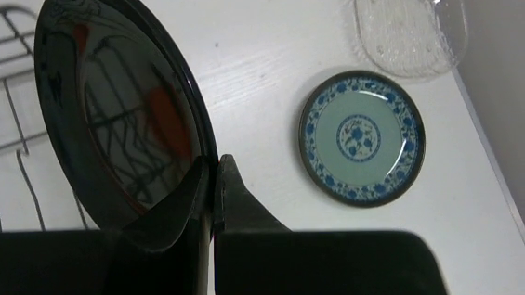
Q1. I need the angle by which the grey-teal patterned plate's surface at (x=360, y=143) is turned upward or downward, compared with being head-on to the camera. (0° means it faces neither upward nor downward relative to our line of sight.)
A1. 3 degrees upward

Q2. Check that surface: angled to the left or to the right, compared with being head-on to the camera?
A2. to the right

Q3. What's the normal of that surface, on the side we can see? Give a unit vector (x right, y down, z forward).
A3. (0.28, -0.03, -0.96)

